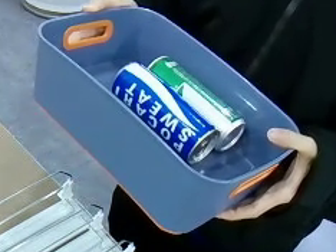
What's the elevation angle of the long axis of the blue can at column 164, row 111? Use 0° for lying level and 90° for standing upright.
0°.
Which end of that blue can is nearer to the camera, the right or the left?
The right end.
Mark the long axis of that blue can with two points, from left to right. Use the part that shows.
column 119, row 71 and column 209, row 153
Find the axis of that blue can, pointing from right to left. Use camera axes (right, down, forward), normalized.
x=-0.67, y=-0.63, z=0.40
